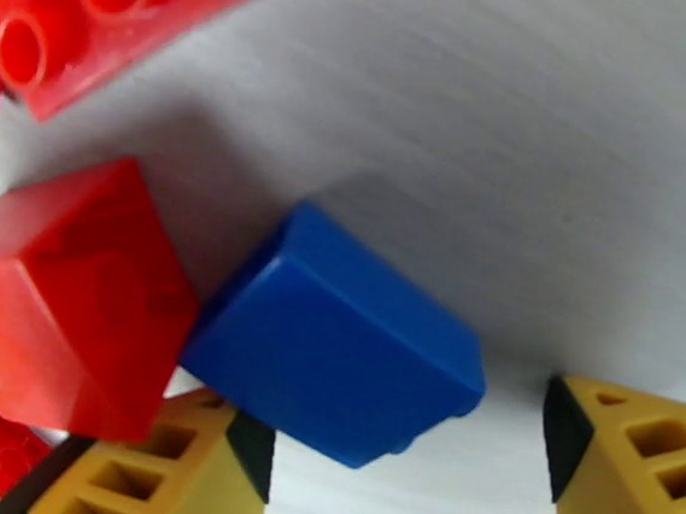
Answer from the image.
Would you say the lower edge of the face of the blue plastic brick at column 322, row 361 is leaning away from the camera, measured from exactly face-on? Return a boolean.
true
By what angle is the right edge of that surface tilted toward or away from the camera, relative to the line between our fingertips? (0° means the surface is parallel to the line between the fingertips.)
away by 1°
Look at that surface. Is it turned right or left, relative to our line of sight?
left
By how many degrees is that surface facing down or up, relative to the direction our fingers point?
up by 9°
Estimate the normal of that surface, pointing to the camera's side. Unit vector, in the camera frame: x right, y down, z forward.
x=-0.12, y=0.50, z=-0.86
